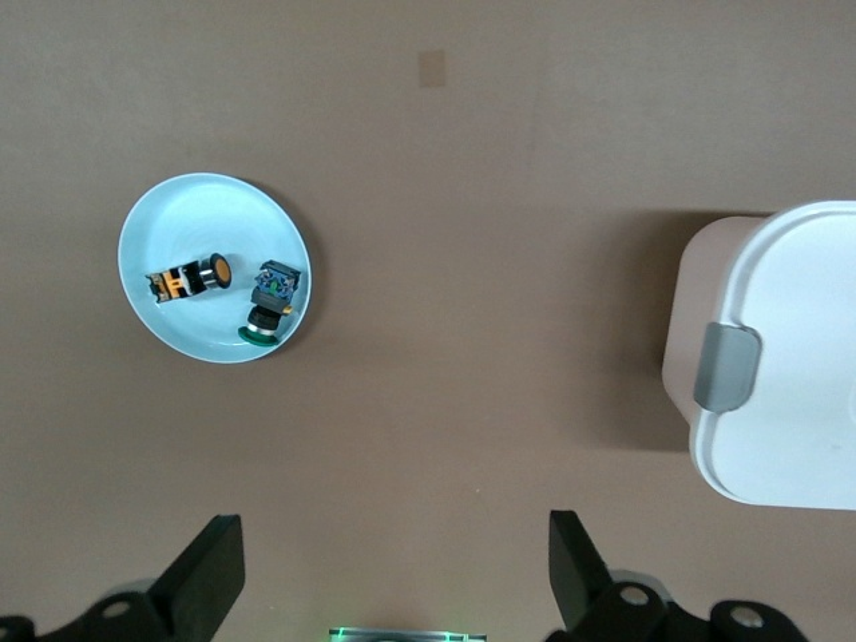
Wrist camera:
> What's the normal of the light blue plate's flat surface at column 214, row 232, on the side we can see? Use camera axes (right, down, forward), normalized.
x=-0.03, y=0.28, z=-0.96
